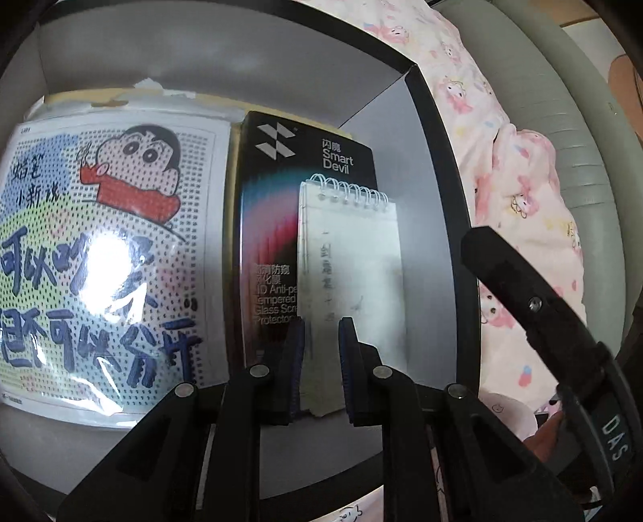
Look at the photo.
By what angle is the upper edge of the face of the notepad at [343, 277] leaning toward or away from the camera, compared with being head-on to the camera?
Away by 5°.
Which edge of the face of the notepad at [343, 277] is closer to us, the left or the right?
Left.
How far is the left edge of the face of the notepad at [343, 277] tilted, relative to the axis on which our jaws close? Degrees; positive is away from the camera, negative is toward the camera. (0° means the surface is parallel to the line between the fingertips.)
-26
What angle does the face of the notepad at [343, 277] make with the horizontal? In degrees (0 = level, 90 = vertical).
4°.
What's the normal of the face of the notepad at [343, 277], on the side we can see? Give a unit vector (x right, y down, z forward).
x=0.45, y=-0.13, z=-0.89
